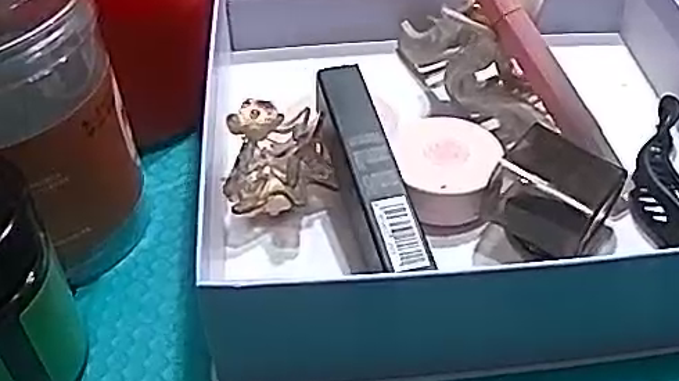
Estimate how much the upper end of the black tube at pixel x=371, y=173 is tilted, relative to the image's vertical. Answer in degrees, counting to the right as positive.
-21

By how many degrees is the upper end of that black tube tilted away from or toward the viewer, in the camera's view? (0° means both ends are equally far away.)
away from the viewer by 39°

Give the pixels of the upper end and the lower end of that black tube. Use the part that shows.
x=331, y=66 and x=412, y=279

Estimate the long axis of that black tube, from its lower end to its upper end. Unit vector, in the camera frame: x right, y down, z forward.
x=-0.25, y=-0.74, z=0.62

